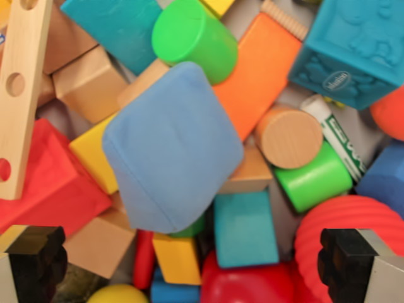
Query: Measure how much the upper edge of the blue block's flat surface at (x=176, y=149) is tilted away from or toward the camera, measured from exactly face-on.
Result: 3° away from the camera
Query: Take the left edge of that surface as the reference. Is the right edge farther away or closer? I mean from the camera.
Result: Farther away
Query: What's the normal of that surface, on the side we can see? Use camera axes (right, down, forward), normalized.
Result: (0.57, -0.04, -0.82)
